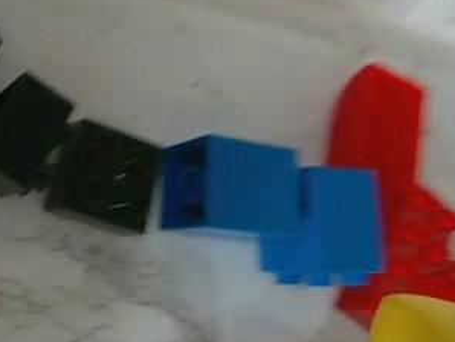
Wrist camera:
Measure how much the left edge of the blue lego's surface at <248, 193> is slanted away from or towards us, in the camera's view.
Towards by 39 deg.
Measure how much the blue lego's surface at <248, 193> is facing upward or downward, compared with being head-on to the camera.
Up by 7 deg.
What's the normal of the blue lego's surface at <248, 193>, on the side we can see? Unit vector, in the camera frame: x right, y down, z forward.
(0.60, -0.13, -0.79)
